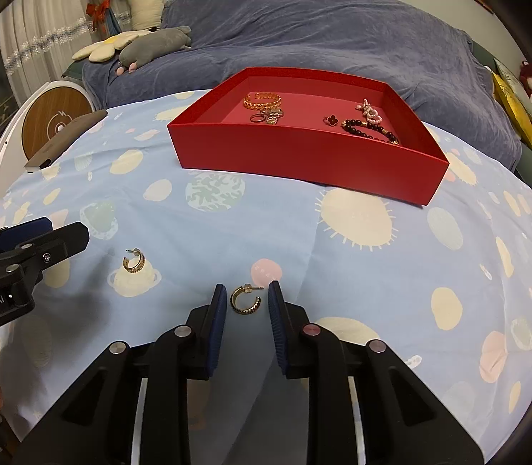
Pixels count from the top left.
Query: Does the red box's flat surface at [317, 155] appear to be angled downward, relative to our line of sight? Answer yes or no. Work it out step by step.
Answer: Normal (right, down, forward): x=-0.24, y=0.79, z=-0.56
Result: Yes
